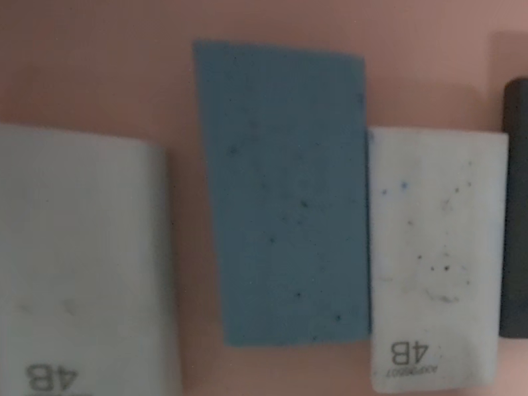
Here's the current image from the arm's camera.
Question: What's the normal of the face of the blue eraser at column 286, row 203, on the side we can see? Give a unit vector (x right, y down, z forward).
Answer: [-0.15, 0.07, -0.99]

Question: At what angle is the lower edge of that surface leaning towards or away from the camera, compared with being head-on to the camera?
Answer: away from the camera by 4 deg

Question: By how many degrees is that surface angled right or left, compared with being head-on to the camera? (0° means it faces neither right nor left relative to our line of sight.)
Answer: left by 7 deg

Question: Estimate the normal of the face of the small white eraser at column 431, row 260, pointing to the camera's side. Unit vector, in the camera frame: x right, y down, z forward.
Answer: [-0.15, 0.07, -0.99]

